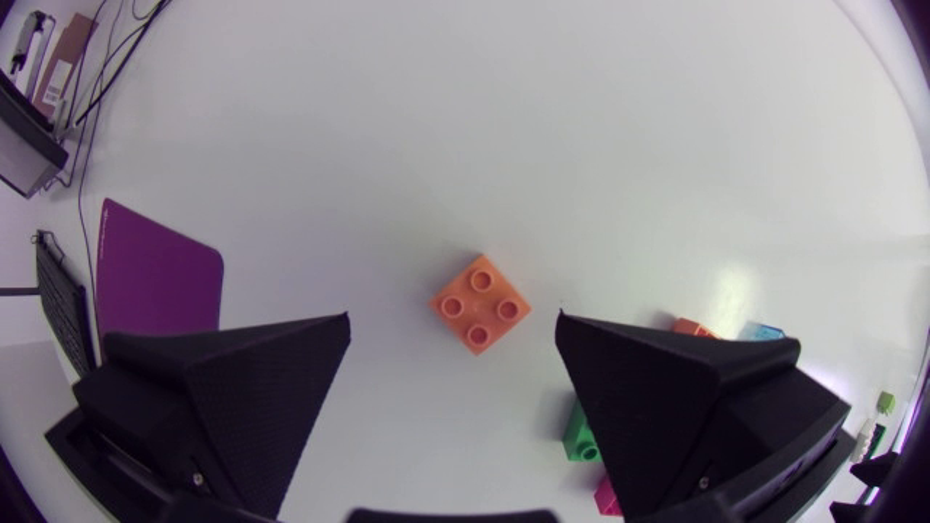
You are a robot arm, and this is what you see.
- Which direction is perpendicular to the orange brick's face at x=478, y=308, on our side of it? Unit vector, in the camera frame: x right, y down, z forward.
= x=-0.06, y=0.02, z=-1.00
